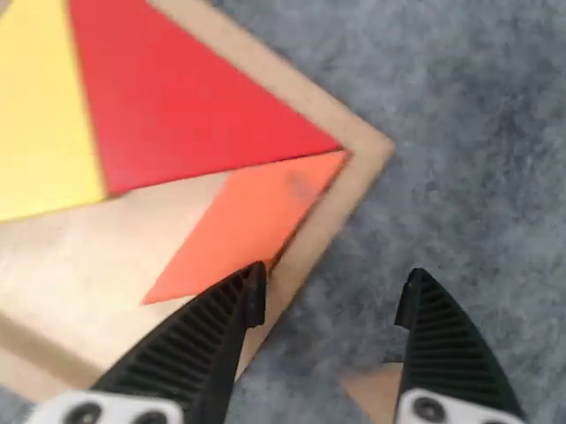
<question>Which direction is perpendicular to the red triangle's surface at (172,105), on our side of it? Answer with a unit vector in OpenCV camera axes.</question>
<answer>[0.11, 0.08, -0.99]</answer>
